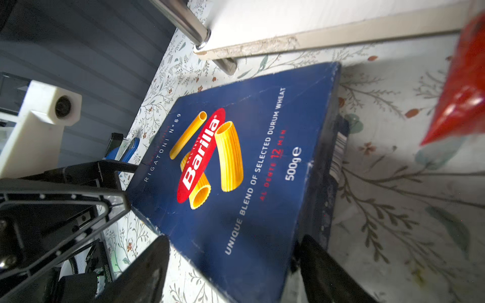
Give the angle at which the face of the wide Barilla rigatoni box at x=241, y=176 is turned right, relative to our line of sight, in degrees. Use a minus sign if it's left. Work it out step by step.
Normal (right, down, forward): (-0.53, -0.46, -0.71)
Result: -35
